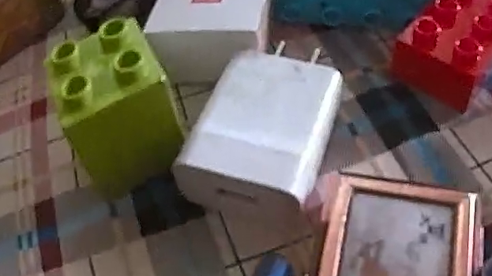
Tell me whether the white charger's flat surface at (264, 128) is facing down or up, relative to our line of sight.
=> Up.
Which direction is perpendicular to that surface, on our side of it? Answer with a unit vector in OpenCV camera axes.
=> (-0.07, -0.60, -0.80)
